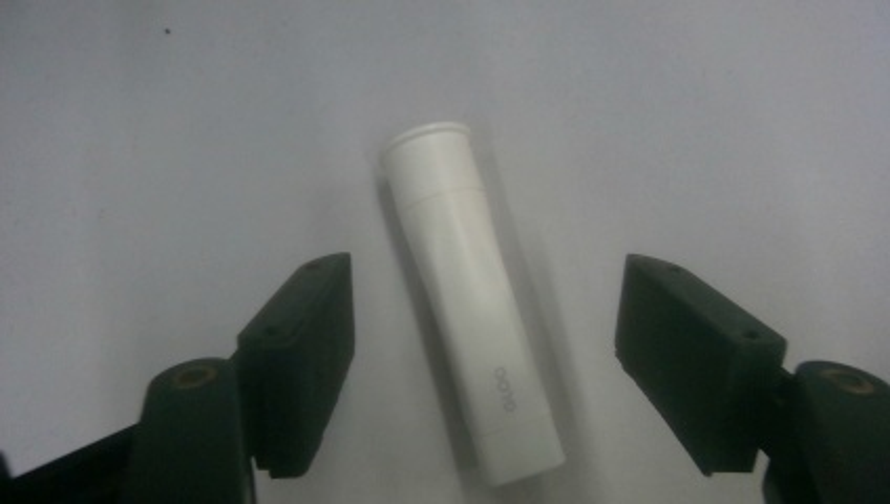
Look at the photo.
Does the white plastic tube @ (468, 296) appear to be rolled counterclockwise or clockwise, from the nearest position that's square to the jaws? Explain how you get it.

Ends: upper (415, 129); lower (525, 477)
Axis, lower to upper (right, down, forward): [-0.30, -0.94, 0.15]
Fingers: [-0.01, -0.31, 0.95]
Result: counterclockwise

